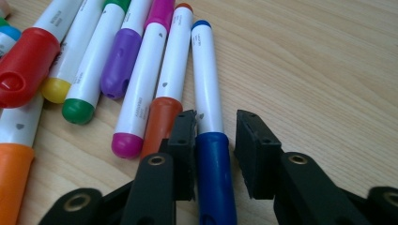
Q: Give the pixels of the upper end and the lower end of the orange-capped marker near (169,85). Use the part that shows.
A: (188,4) and (152,160)
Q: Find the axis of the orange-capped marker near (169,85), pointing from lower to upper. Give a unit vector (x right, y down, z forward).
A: [0.11, -0.86, 0.50]
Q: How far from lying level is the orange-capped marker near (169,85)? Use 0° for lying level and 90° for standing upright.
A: 1 degree
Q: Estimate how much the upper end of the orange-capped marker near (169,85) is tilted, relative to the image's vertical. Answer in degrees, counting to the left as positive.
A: -13
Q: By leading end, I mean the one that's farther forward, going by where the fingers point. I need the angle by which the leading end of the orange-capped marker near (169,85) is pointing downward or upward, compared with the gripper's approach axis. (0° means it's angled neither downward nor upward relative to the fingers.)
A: up by 43 degrees
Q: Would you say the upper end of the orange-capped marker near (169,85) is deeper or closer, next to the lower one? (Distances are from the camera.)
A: deeper
